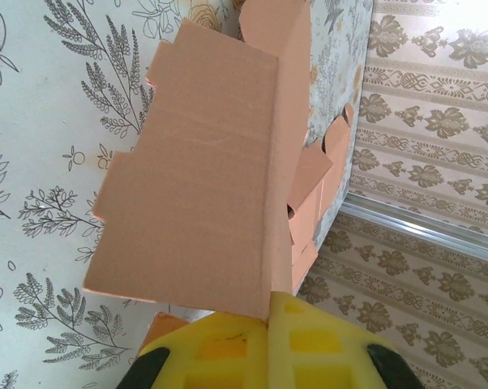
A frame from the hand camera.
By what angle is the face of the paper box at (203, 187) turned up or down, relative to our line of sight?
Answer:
up by 23 deg
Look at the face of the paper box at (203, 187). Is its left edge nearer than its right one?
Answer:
yes
